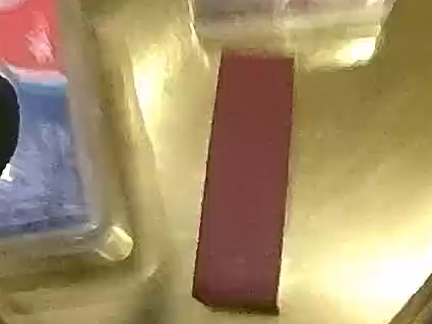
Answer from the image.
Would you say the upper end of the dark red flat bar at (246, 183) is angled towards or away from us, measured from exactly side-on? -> Away
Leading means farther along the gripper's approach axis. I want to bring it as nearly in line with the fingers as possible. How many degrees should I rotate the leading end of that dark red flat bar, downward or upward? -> Turn it 32 deg down
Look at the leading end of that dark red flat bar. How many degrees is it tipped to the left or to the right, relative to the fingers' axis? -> 2 deg right
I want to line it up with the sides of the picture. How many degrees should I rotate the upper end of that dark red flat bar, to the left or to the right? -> Turn it 3 deg left
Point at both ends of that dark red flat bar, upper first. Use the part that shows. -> (253, 52) and (239, 313)
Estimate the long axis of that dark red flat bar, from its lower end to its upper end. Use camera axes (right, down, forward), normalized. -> [0.08, -0.95, 0.30]
